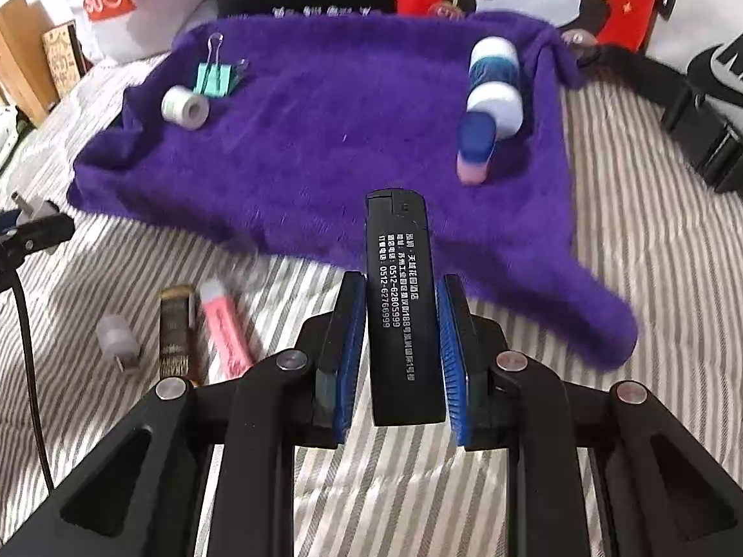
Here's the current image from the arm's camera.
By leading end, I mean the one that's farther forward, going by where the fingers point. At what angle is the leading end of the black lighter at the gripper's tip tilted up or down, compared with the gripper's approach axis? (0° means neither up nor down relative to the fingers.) 43 deg up
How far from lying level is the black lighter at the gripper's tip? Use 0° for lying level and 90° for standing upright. 8 deg
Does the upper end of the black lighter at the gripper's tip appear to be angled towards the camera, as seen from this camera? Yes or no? no
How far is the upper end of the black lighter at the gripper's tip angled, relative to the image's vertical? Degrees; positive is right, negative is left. -3
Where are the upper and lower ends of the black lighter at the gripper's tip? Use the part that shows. (395, 189) and (410, 425)
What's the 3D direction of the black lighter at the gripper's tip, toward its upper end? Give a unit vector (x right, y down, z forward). [-0.02, -0.94, 0.33]
